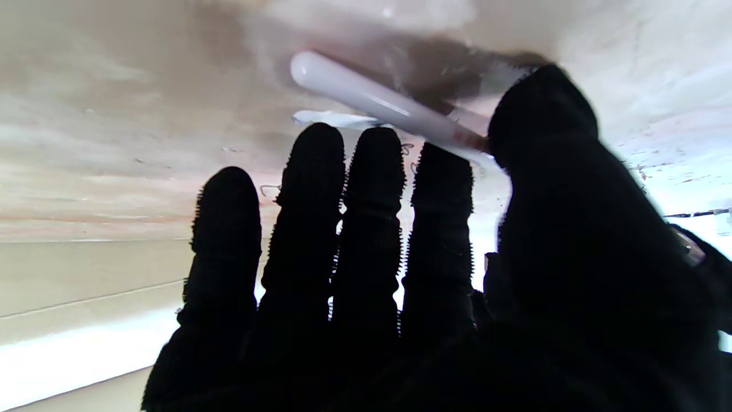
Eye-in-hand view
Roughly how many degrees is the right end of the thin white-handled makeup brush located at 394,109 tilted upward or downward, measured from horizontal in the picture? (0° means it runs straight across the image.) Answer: down by 26 deg
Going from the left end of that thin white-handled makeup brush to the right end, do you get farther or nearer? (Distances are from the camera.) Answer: farther
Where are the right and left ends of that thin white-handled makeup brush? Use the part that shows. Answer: 493,159 and 292,59
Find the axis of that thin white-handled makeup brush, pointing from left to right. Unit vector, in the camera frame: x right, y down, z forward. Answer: (0.85, 0.27, 0.46)
